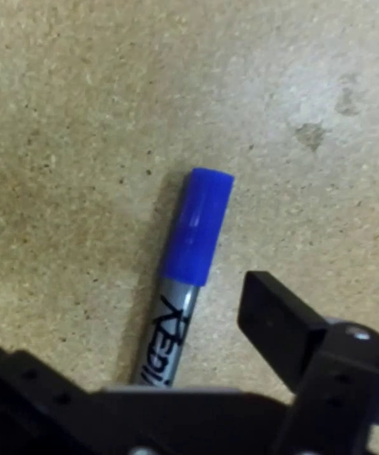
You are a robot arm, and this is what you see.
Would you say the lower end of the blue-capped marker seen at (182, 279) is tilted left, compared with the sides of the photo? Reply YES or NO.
YES

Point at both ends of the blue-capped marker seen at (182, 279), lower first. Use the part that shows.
(150, 389) and (214, 170)

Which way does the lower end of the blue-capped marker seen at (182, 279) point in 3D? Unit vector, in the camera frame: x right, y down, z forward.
x=-0.26, y=0.96, z=-0.04

